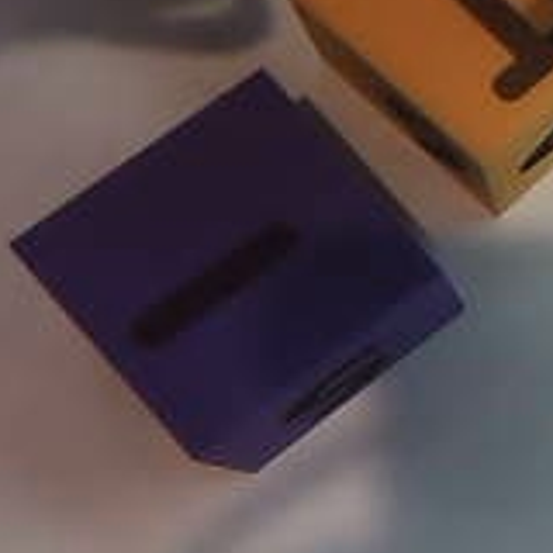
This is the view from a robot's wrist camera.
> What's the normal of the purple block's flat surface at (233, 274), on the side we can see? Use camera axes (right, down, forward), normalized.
[-0.17, -0.16, -0.97]
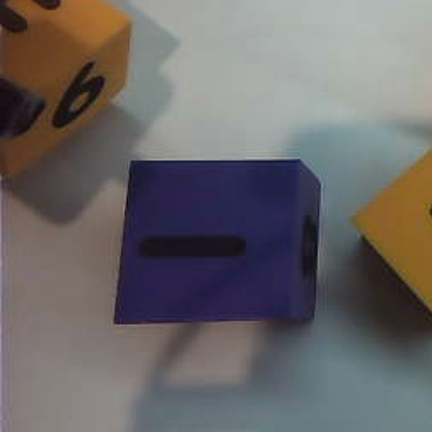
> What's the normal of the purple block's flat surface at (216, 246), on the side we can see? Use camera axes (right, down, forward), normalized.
[-0.24, -0.13, -0.96]
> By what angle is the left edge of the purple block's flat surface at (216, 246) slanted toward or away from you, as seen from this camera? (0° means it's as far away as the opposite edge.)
Away from me by 14°
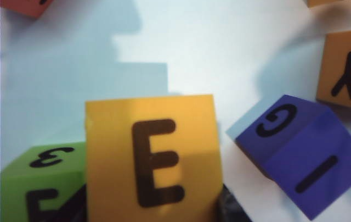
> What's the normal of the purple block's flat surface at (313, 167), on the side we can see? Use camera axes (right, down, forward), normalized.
[0.07, 0.21, -0.97]
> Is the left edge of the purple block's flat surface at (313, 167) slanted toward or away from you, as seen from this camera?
Toward me
